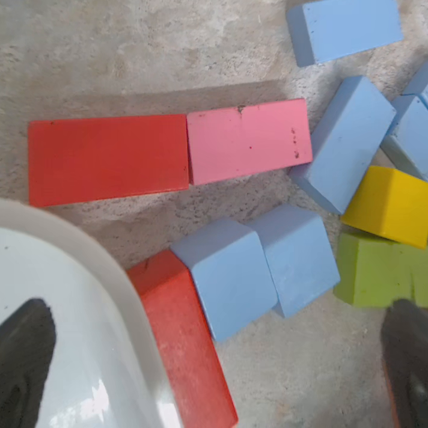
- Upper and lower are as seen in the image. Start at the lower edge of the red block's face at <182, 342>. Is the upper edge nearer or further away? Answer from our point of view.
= nearer
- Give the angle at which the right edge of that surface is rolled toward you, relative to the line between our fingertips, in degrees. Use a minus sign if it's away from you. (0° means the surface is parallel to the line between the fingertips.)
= -16
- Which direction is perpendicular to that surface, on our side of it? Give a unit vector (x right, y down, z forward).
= x=0.26, y=0.24, z=-0.93
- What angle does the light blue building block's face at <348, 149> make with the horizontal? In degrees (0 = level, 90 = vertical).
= 1 degree
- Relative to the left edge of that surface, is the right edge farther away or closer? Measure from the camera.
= farther away
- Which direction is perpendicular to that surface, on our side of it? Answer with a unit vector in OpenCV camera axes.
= x=0.36, y=0.20, z=-0.91
